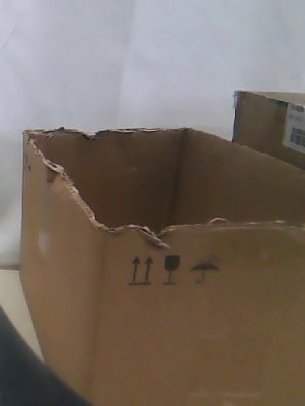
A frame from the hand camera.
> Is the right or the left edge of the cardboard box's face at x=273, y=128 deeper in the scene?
Left.
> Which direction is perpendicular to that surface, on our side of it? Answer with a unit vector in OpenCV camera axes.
(-0.92, 0.00, -0.38)
